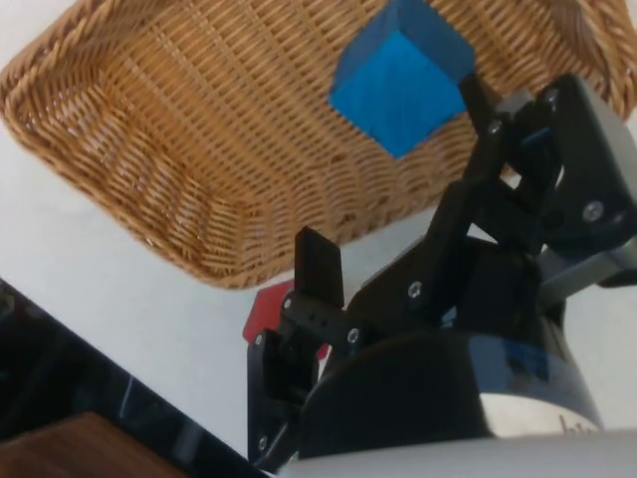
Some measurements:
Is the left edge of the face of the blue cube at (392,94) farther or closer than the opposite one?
Farther.
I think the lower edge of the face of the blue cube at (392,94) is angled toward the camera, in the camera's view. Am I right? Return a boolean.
False
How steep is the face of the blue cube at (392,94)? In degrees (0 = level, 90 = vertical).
7 degrees.
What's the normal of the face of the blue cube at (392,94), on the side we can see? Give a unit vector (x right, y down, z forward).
(-0.25, 0.78, -0.58)
